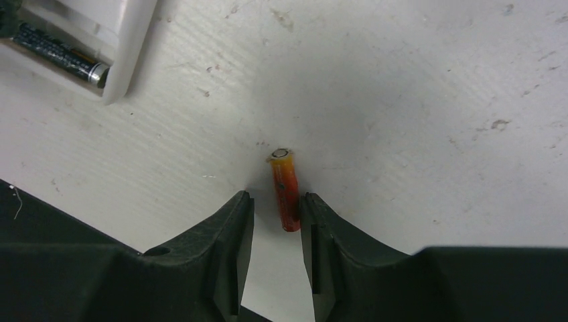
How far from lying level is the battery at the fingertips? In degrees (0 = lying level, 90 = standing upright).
4°
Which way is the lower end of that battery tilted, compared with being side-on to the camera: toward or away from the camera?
away
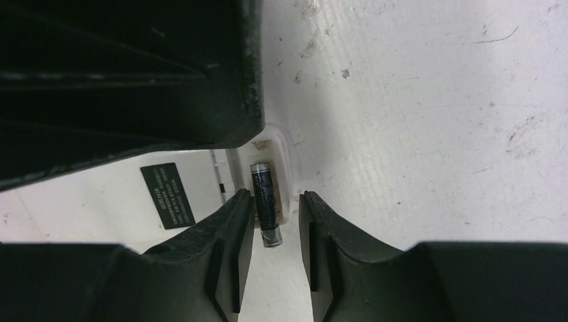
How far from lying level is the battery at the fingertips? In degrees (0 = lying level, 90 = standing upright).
17°
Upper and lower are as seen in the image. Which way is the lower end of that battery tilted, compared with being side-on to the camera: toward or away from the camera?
away
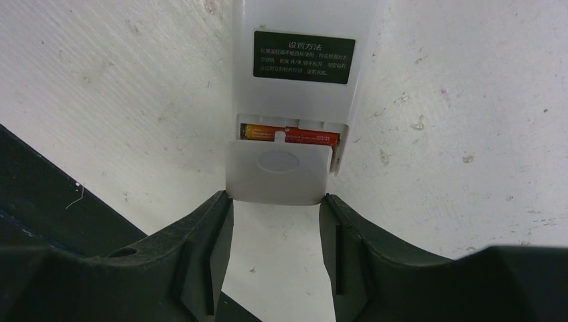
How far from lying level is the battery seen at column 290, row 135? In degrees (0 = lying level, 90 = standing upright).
3°
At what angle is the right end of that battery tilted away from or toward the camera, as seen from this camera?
away by 6°
